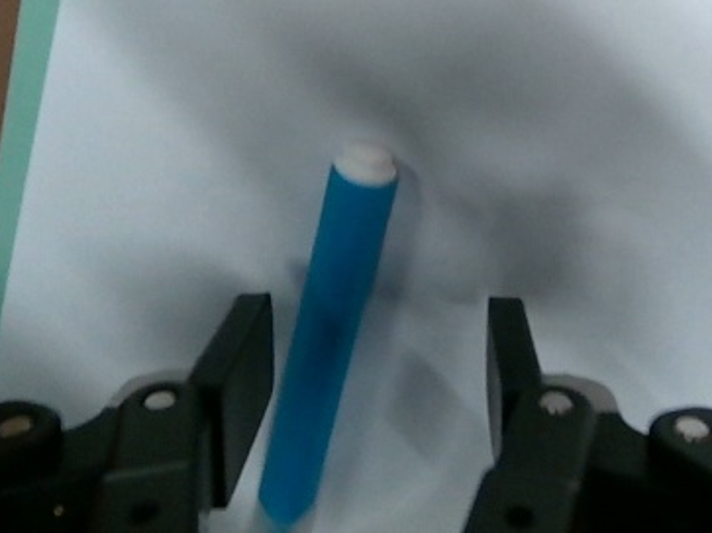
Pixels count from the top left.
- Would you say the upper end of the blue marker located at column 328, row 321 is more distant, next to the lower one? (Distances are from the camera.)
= no
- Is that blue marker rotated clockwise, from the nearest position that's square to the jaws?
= yes
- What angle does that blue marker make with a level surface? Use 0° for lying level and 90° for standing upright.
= 1 deg
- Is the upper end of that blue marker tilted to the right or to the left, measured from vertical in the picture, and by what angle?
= 14 deg to the right
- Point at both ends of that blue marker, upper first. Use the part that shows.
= column 372, row 145 and column 276, row 525
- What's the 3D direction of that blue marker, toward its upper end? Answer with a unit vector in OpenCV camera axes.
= x=0.22, y=-0.86, z=-0.46
